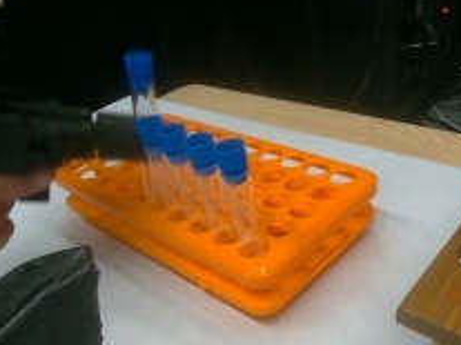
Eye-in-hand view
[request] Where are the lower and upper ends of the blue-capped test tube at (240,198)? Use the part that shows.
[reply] (252,256) and (227,138)
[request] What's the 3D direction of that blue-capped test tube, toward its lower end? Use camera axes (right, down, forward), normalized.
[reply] x=0.18, y=0.82, z=0.55
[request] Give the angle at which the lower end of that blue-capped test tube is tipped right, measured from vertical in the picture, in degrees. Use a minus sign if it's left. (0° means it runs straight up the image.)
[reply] 12
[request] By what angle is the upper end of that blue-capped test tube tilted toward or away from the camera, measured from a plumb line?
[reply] 5° toward the camera
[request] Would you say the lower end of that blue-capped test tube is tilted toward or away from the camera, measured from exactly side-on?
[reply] Away from the camera
